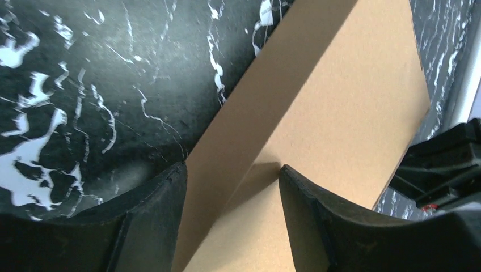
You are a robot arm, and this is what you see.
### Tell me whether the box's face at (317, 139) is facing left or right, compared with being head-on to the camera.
right

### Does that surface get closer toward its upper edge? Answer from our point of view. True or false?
true

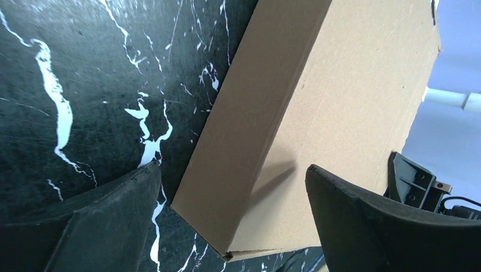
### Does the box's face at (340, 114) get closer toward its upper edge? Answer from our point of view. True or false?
true

